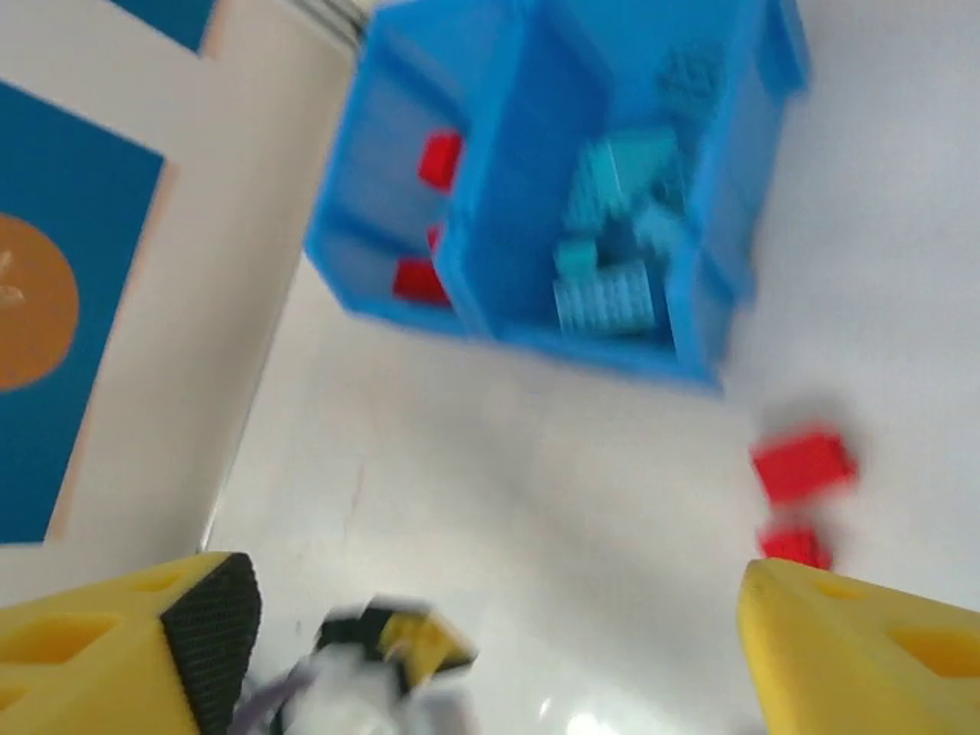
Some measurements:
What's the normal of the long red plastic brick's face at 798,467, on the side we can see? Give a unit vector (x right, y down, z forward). x=-0.55, y=-0.20, z=-0.81
